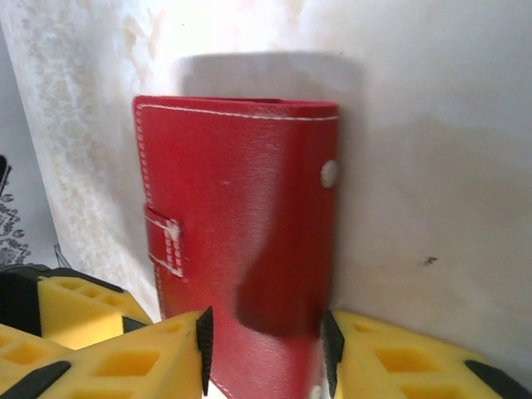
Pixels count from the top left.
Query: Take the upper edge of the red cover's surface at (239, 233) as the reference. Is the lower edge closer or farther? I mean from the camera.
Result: Farther
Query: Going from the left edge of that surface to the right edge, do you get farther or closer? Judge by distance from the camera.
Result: Closer
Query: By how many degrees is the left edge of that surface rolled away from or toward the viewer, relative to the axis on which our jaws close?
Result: 41 degrees away from the viewer
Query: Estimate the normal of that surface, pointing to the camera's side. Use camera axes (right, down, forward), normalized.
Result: [-0.65, 0.26, -0.71]
